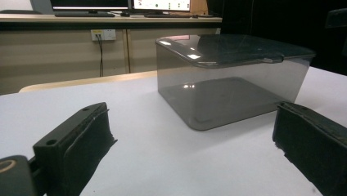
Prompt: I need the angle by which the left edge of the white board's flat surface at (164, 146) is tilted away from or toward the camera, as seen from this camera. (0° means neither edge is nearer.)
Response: 0°.

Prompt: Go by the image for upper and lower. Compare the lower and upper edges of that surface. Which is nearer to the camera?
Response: Lower.

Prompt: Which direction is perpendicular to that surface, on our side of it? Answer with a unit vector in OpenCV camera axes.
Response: [0.03, -0.88, -0.47]

